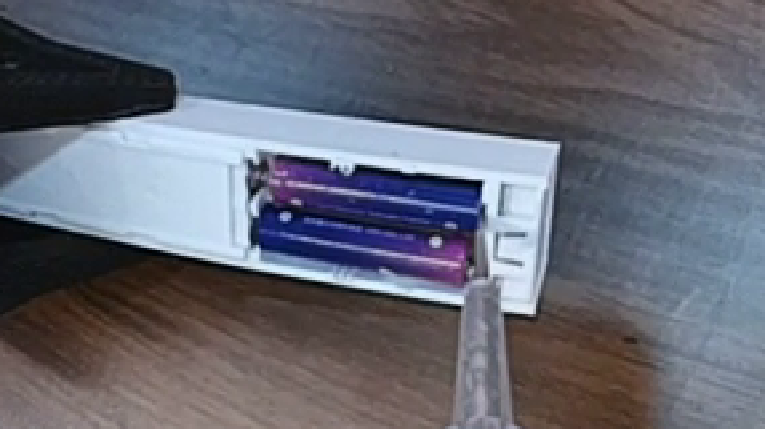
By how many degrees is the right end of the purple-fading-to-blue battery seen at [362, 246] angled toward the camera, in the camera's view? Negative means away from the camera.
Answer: 13
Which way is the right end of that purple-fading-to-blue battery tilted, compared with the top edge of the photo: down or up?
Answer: down
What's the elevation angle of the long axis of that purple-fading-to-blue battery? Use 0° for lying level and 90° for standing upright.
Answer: 6 degrees
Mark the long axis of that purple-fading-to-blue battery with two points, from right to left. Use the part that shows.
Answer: [469, 264] and [256, 225]
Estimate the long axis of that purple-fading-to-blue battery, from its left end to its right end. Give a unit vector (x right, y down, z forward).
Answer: x=0.96, y=0.16, z=-0.21
